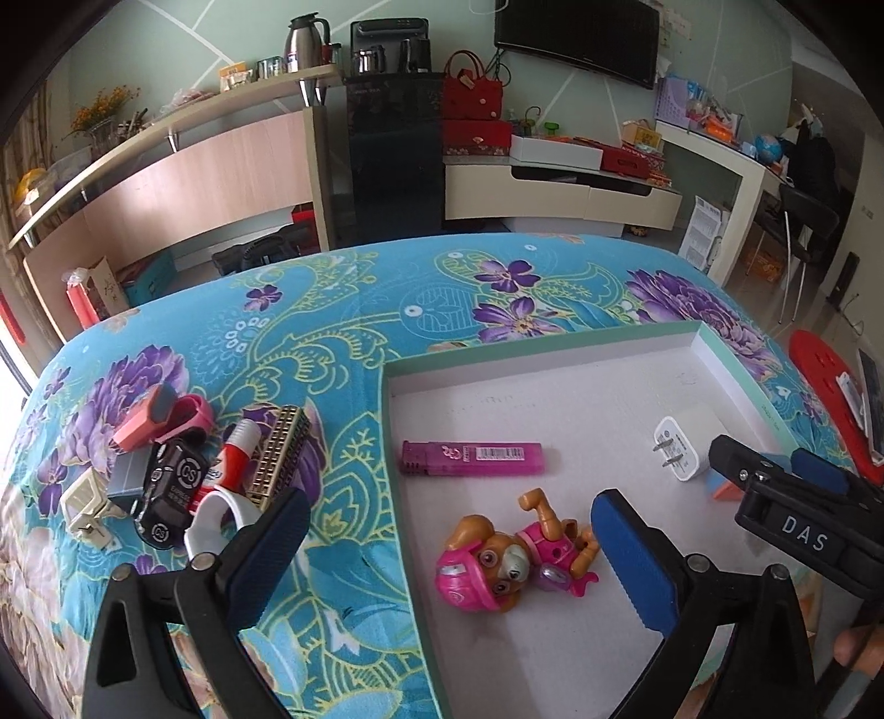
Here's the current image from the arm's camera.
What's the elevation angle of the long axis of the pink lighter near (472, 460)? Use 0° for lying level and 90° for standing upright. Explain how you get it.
Ends: left (401, 457); right (544, 460)
Axis, right to left (right, down, forward): [-1.00, -0.03, 0.05]
Up: [-0.02, -0.72, -0.70]
Result: 0 degrees

